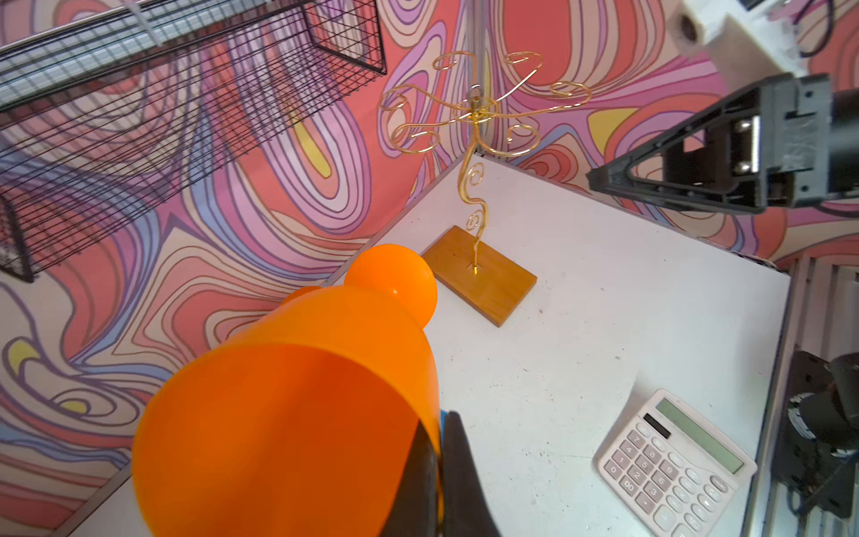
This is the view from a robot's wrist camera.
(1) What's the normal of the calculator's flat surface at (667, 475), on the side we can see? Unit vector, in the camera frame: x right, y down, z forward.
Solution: x=-0.24, y=-0.51, z=-0.83
